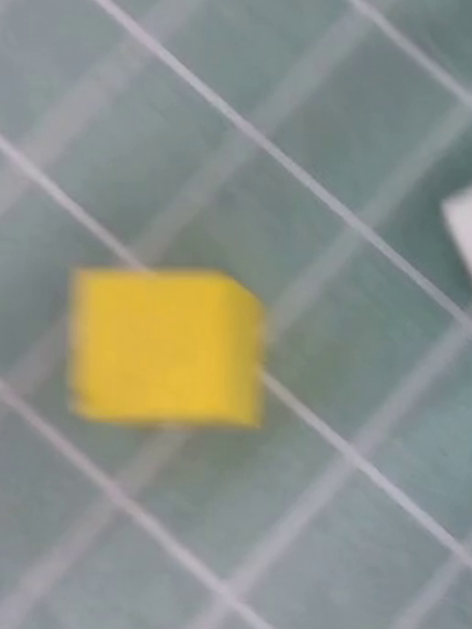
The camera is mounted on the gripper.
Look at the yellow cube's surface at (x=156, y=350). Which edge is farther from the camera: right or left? Left
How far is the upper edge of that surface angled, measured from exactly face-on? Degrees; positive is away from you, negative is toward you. 8
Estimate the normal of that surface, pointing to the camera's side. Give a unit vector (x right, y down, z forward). x=-0.26, y=-0.16, z=-0.95
